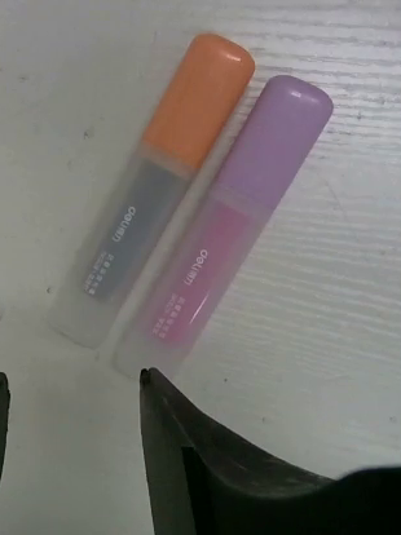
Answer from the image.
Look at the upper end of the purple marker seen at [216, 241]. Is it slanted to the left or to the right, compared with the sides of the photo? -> to the right
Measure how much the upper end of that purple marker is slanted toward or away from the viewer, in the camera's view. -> 5 deg toward the viewer
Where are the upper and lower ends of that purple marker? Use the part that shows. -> [309, 83] and [135, 378]
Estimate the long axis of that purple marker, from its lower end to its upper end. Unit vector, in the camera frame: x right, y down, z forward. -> x=0.49, y=-0.86, z=-0.13
